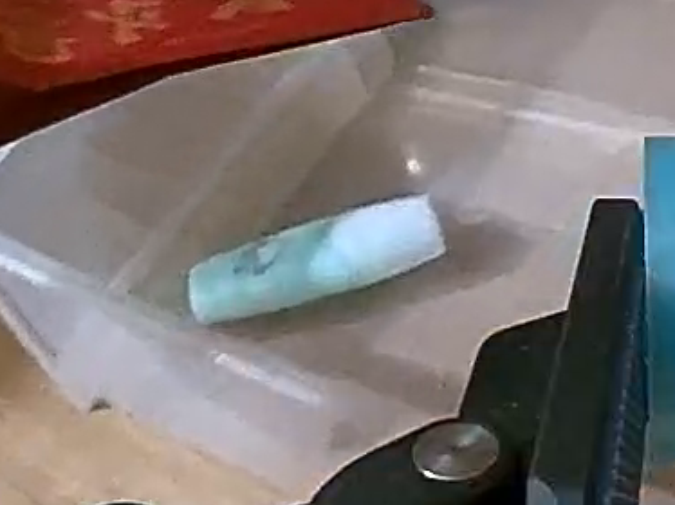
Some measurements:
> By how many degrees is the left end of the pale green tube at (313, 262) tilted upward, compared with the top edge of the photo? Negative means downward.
-17
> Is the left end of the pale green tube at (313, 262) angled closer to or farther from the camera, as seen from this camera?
farther
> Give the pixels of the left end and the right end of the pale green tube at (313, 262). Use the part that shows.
(185, 301) and (441, 222)
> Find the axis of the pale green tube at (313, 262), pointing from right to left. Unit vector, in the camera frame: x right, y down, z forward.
[-0.94, 0.31, 0.17]
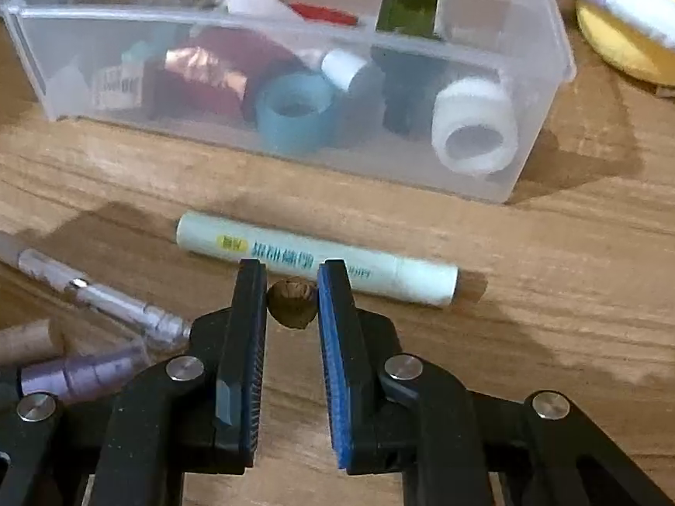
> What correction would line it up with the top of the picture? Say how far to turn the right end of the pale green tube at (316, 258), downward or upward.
turn it 12° up
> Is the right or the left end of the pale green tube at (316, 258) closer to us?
right
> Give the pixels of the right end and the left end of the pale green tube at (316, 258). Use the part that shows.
(455, 286) and (177, 224)
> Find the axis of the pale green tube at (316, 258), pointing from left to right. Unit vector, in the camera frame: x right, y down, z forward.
[0.97, 0.21, -0.11]
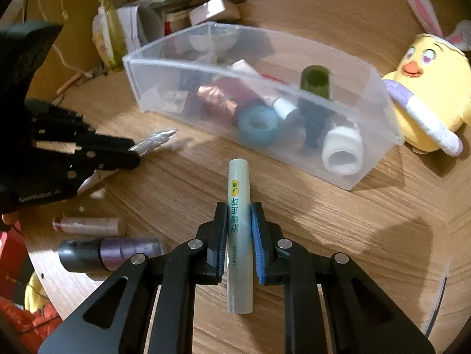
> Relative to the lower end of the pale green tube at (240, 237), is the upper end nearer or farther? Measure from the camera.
farther
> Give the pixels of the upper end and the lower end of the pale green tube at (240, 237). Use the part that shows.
(240, 158) and (239, 313)
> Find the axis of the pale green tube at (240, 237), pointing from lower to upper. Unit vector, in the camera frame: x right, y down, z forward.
[0.01, -0.89, 0.46]
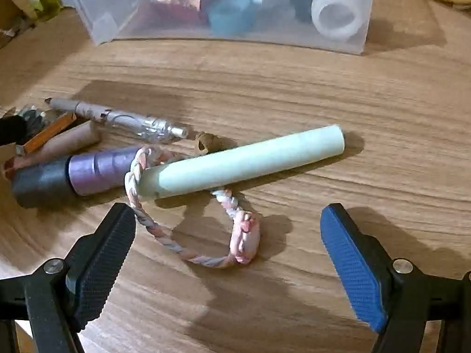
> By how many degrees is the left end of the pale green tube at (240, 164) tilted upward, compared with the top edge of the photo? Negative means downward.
-14
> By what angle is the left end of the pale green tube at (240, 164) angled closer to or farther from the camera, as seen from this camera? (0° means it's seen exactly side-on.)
4° closer
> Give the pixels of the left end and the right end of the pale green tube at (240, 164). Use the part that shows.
(136, 188) and (343, 137)
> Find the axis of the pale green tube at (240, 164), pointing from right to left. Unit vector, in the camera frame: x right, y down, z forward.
[-0.97, 0.23, -0.03]
